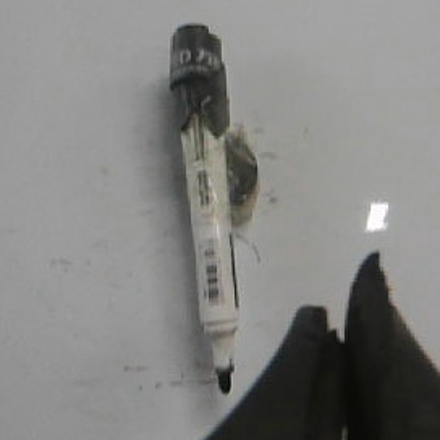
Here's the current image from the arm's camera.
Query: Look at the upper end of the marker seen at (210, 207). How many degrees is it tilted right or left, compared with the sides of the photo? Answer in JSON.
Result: {"direction": "left", "degrees": 4}
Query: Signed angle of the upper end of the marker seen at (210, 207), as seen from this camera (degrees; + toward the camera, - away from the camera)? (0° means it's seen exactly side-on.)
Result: -3
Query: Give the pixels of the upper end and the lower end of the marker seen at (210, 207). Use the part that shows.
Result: (196, 24) and (224, 392)
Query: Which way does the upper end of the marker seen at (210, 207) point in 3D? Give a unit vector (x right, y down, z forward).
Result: x=-0.08, y=-1.00, z=0.03
